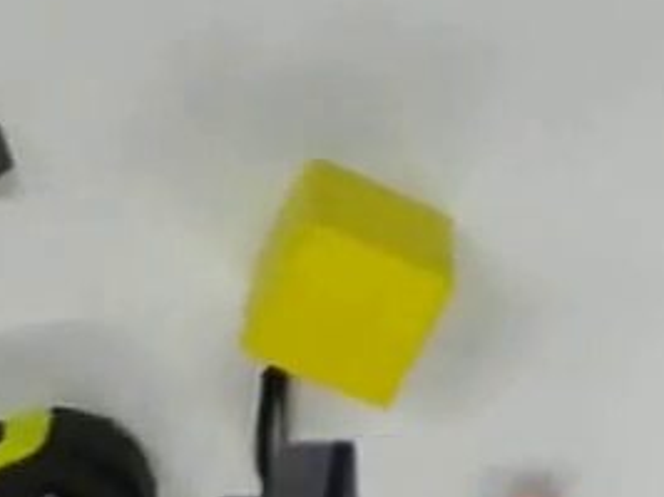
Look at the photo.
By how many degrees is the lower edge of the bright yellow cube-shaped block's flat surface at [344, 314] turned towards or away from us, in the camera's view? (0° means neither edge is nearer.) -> 27 degrees away
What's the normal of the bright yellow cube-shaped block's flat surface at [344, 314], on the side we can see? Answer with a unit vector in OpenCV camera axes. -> [-0.02, 0.41, -0.91]
